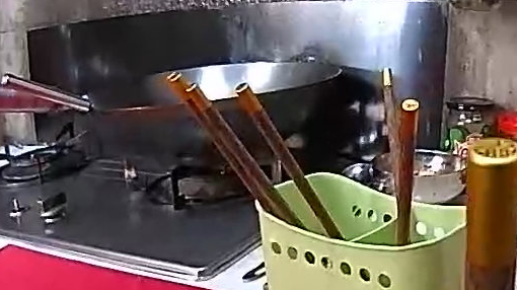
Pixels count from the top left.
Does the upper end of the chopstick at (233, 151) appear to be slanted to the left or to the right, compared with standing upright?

to the left

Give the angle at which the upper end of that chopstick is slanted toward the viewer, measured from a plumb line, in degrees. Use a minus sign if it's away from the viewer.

19

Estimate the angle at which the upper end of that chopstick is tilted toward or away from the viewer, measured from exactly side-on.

29° toward the viewer

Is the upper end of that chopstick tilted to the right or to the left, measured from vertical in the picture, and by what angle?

37° to the left

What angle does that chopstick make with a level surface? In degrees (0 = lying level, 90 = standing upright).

56°

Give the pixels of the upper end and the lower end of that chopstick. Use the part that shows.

(173, 69) and (295, 232)

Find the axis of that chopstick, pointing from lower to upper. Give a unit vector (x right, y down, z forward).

(-0.51, -0.71, -0.49)

